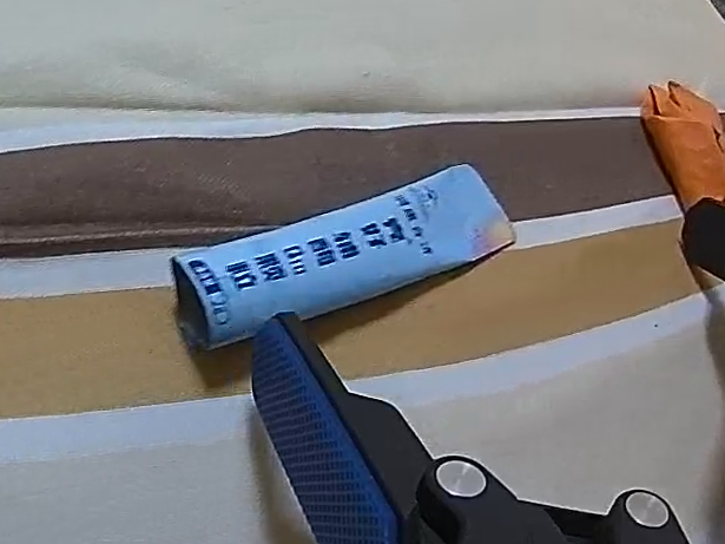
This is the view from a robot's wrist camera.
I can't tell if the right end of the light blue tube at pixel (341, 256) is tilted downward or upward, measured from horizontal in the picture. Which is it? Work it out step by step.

Ends: right (504, 197); left (175, 308)
Result: Upward.

